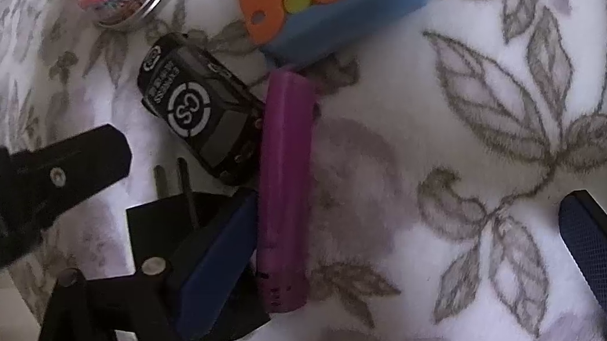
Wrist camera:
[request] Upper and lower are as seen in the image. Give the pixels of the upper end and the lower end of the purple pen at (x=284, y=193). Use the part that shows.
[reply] (x=293, y=71) and (x=286, y=313)
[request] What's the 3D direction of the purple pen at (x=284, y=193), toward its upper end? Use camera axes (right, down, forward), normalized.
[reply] x=0.06, y=-1.00, z=-0.07
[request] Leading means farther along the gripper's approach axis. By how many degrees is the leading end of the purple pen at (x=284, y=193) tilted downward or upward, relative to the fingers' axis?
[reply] Up by 65 degrees.
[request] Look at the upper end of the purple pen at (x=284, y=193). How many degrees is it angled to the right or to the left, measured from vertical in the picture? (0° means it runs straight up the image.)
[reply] Right by 2 degrees.
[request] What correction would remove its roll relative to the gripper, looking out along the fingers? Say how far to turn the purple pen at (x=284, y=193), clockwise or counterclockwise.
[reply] Turn it CCW by 3 degrees.
